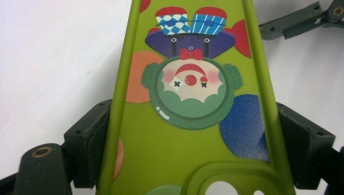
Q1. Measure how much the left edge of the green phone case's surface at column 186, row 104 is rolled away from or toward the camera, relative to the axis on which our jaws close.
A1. away by 2°

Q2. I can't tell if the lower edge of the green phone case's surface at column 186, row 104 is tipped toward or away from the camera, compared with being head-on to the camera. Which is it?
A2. toward

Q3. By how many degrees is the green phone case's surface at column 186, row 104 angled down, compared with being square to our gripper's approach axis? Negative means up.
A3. -41

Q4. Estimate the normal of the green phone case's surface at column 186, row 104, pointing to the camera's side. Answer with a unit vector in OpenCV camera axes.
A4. x=-0.03, y=-0.40, z=-0.92

